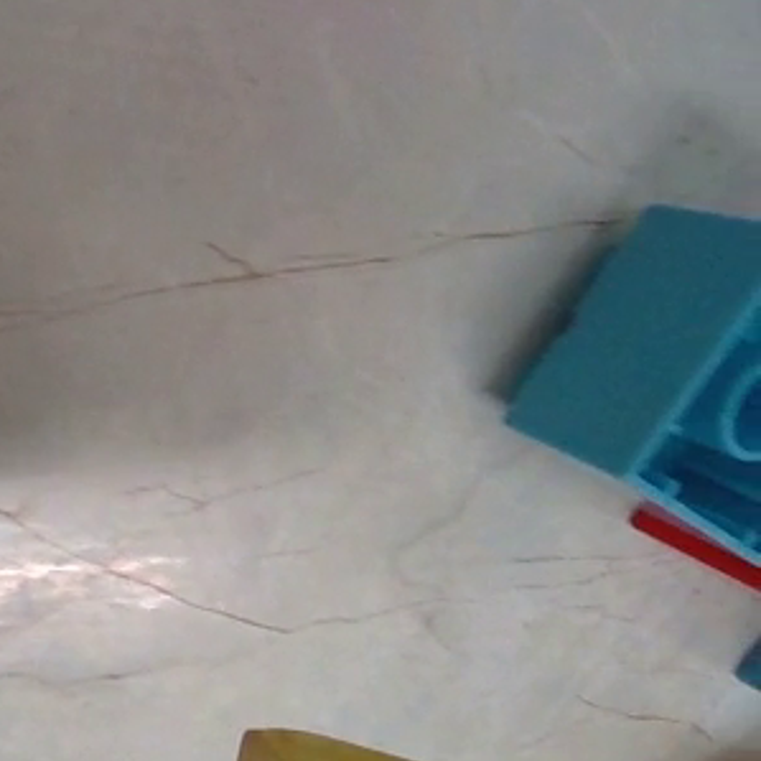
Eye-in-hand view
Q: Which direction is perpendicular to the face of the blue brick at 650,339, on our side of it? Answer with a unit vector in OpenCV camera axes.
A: x=-0.64, y=-0.41, z=-0.65
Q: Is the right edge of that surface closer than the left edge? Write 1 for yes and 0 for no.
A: 1
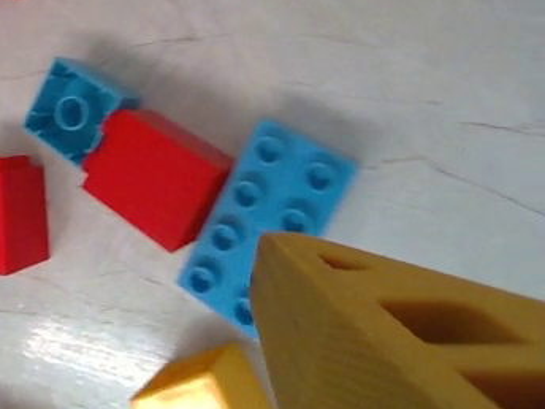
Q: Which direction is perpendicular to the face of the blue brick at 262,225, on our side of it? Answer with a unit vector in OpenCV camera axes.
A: x=-0.21, y=0.11, z=-0.97
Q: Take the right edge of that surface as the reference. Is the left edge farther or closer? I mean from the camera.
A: farther
